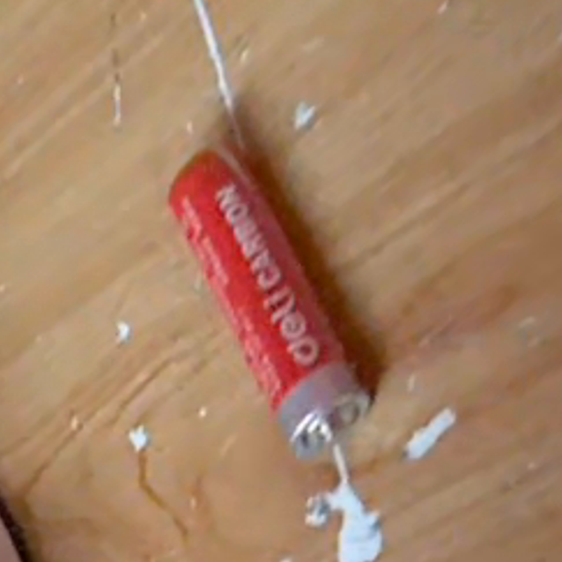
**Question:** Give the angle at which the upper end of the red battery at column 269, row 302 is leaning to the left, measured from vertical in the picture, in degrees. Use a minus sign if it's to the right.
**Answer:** 27

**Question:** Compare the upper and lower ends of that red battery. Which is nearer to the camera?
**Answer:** The lower end

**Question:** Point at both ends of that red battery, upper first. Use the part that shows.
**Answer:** column 194, row 155 and column 340, row 443

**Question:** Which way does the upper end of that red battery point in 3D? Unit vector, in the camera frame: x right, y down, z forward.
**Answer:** (-0.46, -0.75, 0.47)

